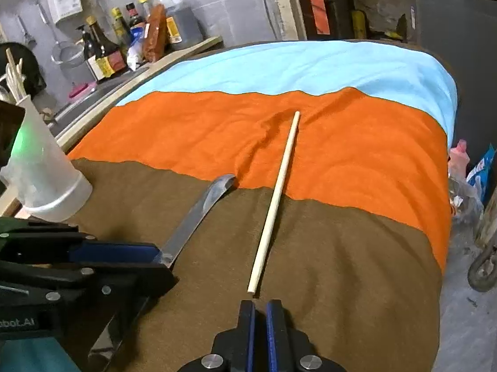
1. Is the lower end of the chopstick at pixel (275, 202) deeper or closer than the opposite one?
Closer
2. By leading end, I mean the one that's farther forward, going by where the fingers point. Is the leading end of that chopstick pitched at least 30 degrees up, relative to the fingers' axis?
Yes
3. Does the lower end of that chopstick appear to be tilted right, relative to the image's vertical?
No
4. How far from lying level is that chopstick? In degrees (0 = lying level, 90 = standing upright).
0 degrees
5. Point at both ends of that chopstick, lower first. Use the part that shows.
(251, 294) and (298, 111)
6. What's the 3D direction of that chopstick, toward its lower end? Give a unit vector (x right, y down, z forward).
x=-0.24, y=0.67, z=-0.70
